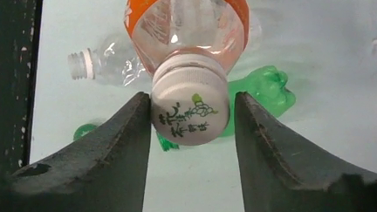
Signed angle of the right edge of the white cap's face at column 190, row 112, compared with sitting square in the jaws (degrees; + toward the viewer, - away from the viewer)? -2
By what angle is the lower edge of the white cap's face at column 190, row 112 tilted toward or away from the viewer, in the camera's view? away by 25 deg
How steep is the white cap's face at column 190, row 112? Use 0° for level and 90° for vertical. 28 deg
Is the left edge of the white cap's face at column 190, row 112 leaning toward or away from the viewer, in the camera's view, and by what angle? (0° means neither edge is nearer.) toward by 1 deg
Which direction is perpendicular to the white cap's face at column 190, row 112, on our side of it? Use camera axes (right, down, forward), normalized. (0.01, 0.41, -0.91)
